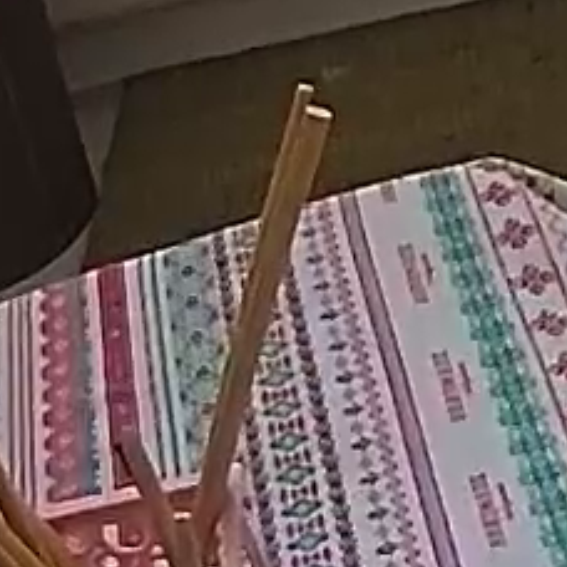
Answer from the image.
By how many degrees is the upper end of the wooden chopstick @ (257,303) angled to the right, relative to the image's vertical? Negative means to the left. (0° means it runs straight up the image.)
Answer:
15
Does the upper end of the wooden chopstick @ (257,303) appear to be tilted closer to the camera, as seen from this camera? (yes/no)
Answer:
Yes
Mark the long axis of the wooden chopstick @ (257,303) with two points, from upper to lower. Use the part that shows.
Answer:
(320,89) and (202,519)
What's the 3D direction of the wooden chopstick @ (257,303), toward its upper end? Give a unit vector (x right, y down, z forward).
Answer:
(0.26, -0.89, -0.38)
